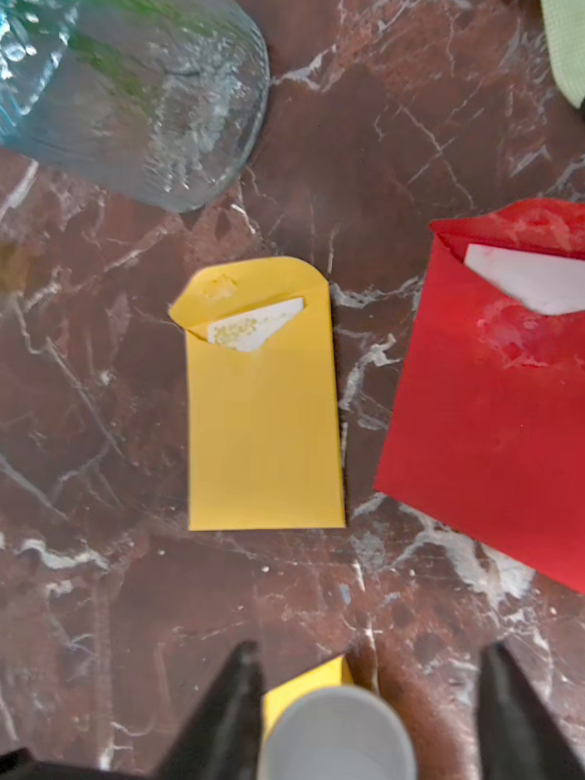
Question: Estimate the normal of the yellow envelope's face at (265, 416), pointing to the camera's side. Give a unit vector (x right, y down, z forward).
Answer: x=-0.67, y=-0.04, z=-0.74

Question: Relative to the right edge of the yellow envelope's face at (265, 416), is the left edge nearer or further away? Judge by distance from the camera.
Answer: Further away

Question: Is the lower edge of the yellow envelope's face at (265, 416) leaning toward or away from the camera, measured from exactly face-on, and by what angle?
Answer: 1° toward

